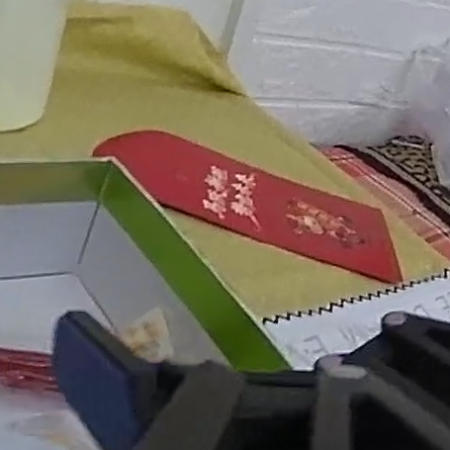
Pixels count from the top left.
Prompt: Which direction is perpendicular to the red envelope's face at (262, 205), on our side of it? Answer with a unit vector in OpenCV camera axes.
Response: [0.34, -0.80, -0.48]

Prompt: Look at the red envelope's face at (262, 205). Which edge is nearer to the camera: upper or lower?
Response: lower

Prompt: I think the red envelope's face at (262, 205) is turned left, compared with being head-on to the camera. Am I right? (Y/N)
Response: N

